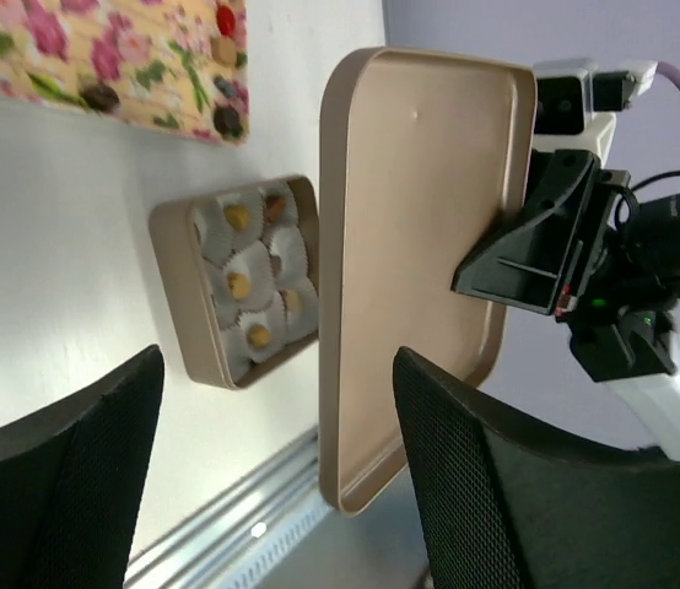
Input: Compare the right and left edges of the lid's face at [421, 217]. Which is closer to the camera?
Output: The left edge.
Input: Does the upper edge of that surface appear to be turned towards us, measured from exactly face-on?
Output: Yep.
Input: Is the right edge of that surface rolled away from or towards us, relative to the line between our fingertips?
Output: Away from us.
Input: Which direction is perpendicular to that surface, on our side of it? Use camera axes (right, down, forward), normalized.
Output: x=0.78, y=0.21, z=-0.58
